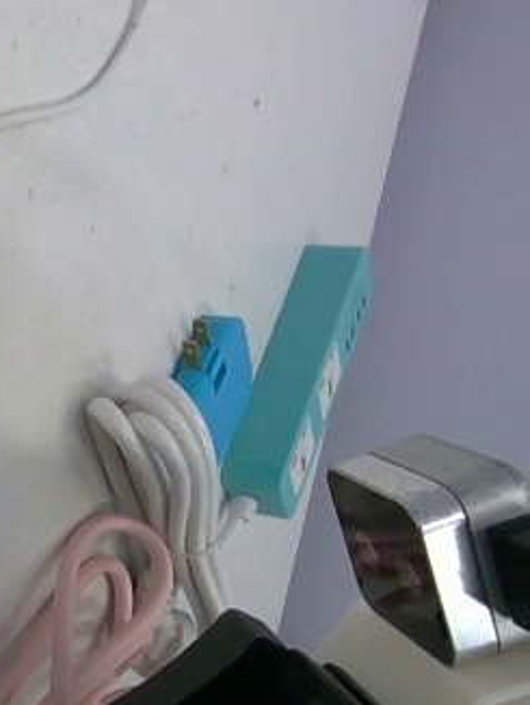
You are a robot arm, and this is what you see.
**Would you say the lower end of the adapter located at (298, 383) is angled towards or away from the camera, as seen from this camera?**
Towards

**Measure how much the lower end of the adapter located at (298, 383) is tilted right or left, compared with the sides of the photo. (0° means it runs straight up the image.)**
20° left

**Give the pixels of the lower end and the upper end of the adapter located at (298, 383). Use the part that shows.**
(250, 510) and (349, 245)

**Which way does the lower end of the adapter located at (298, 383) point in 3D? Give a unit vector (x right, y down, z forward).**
[-0.26, 0.81, -0.53]

